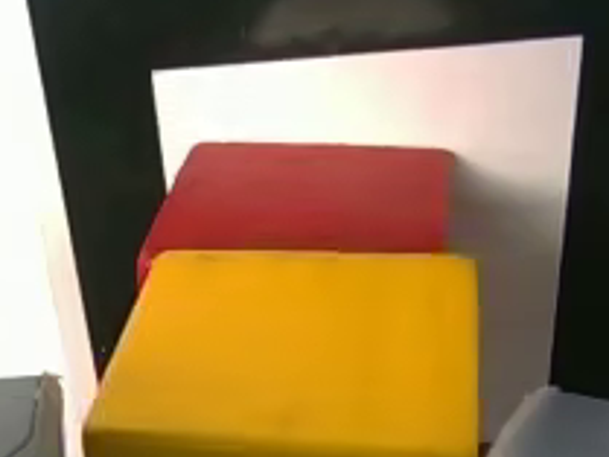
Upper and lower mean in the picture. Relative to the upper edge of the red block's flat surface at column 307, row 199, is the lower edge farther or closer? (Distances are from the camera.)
Closer.
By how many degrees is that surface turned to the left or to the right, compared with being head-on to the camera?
3 degrees right.
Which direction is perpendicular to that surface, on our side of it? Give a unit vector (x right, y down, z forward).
(0.02, -0.91, -0.40)
